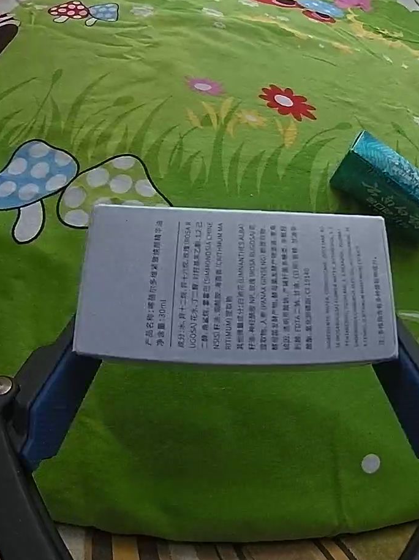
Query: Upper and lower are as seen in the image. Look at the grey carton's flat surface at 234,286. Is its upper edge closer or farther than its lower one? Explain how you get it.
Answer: Normal (right, down, forward): (0.04, -0.24, -0.97)
Result: Farther
